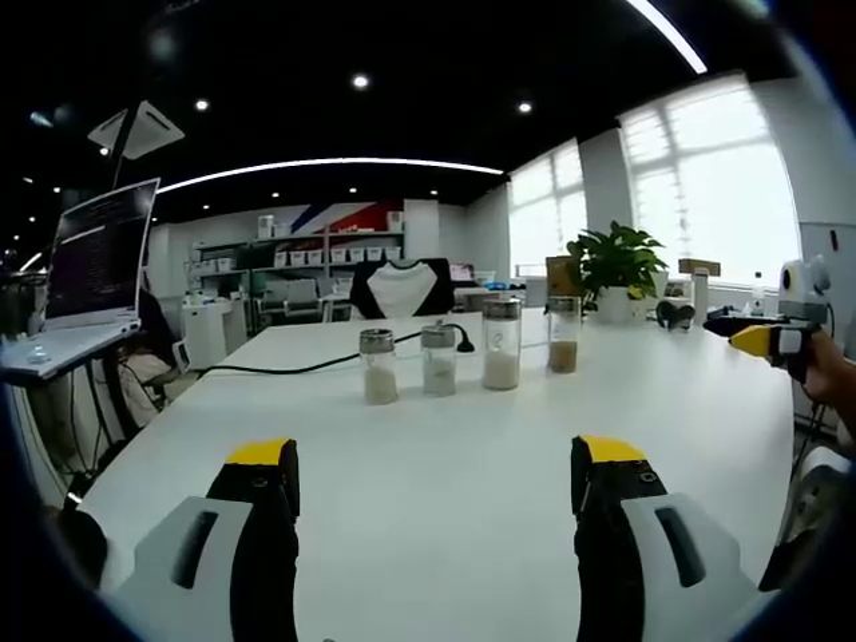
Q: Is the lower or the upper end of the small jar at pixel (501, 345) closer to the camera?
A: the upper end
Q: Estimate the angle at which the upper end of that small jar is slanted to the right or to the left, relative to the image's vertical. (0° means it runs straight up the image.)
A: 1 degree to the right
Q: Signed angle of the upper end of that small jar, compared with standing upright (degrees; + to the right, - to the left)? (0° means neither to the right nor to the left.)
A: 0
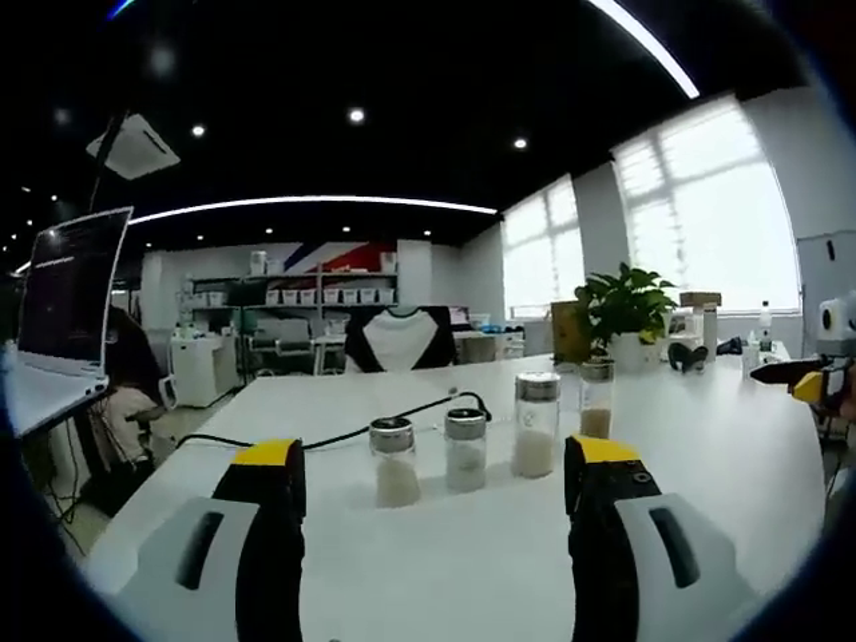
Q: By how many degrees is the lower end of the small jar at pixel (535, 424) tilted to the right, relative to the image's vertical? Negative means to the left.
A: -3
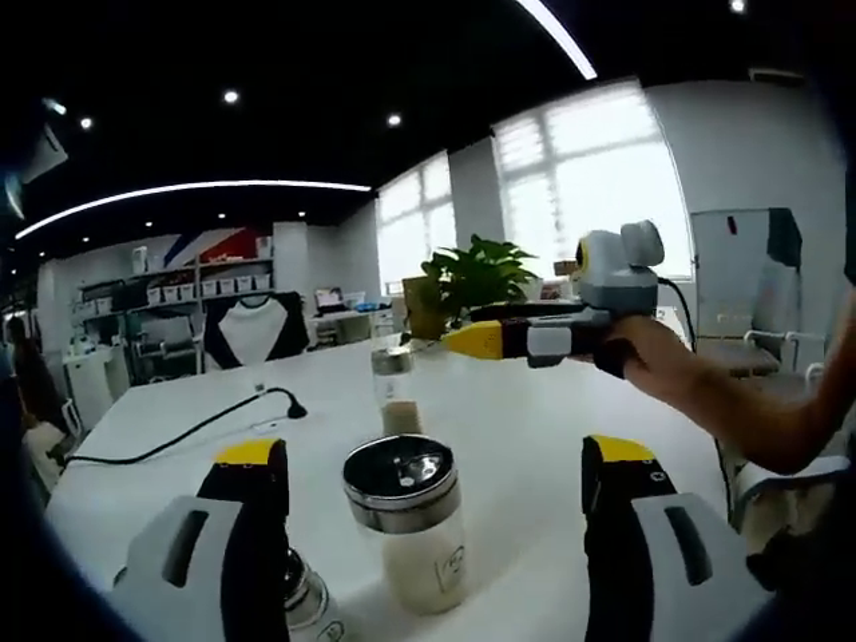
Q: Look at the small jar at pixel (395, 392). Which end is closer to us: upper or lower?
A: the upper end
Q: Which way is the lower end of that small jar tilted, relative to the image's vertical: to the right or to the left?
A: to the right
